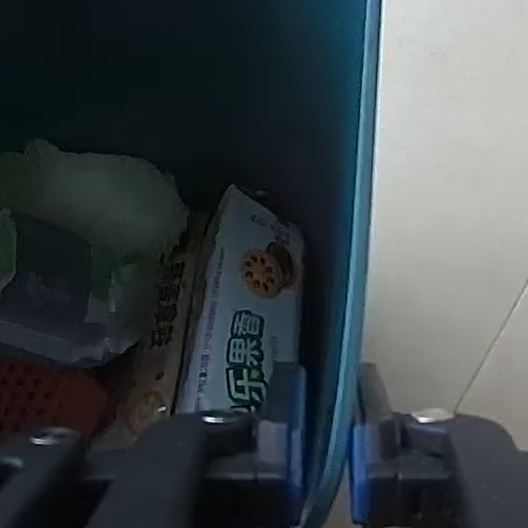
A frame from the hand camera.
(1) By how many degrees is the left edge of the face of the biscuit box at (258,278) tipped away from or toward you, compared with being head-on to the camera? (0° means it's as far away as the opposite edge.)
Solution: Toward me by 7°
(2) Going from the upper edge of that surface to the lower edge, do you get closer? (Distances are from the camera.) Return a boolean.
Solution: True
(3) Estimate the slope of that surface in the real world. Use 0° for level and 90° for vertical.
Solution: 12°
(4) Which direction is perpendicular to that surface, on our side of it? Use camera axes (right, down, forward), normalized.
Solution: x=0.12, y=-0.21, z=-0.97
